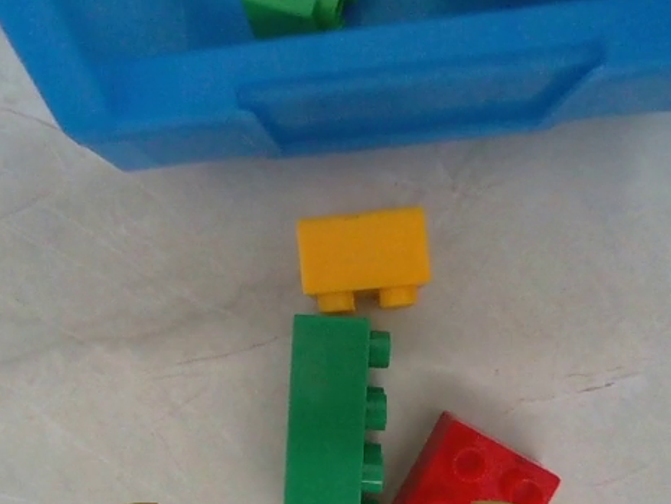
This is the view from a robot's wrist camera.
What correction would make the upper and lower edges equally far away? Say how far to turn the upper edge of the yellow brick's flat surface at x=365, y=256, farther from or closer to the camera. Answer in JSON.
{"turn": "closer", "degrees": 4}
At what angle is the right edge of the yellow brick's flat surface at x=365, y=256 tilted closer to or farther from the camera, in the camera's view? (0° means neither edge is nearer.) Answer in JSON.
{"direction": "closer", "degrees": 1}
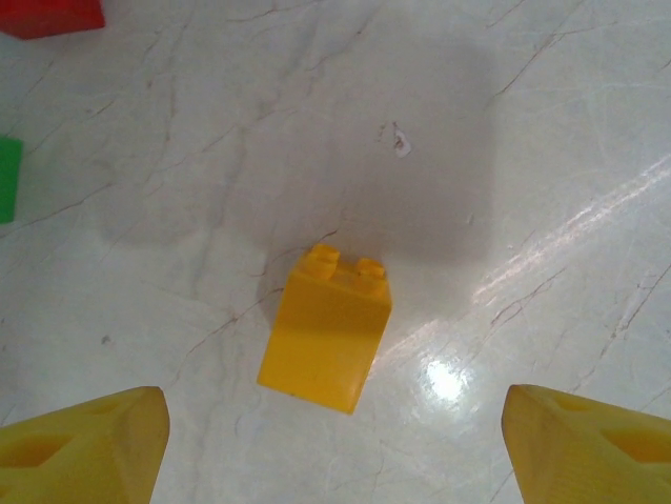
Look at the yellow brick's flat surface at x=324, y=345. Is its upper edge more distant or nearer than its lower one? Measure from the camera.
Nearer.
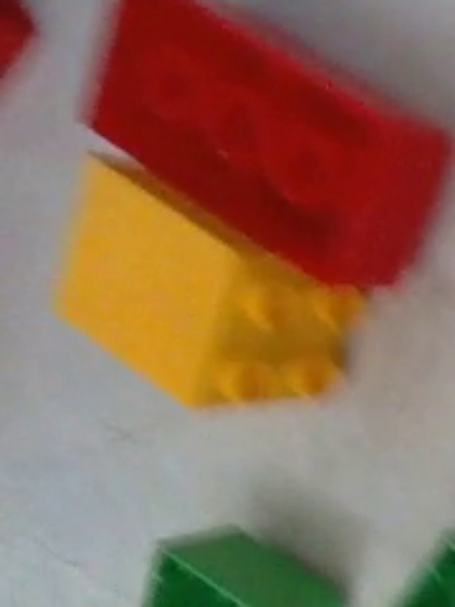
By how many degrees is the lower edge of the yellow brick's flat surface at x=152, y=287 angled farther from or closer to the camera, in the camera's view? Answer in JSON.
{"direction": "farther", "degrees": 2}
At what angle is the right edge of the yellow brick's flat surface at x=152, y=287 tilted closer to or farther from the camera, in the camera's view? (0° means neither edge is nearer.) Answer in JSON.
{"direction": "closer", "degrees": 52}
